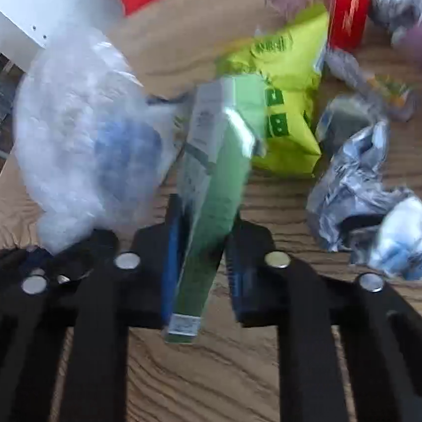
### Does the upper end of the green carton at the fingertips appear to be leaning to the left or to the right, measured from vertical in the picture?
To the right.

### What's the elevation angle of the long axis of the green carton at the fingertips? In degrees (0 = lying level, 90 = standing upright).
26°.

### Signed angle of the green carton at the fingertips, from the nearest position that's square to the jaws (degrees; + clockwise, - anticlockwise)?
12

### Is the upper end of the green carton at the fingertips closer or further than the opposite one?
Closer.

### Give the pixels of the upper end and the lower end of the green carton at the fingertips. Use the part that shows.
(242,71) and (179,344)

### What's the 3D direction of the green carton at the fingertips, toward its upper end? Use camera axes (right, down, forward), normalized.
(0.21, -0.92, -0.34)

